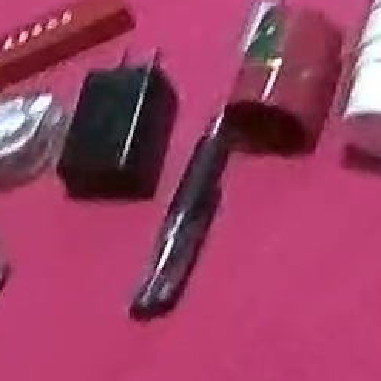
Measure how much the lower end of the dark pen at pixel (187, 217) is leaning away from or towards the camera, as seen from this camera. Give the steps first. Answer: Ends: lower (149, 323); upper (224, 110)
Axis, upper to lower (right, down, forward): (-0.28, 0.87, -0.40)
Result: towards by 22 degrees
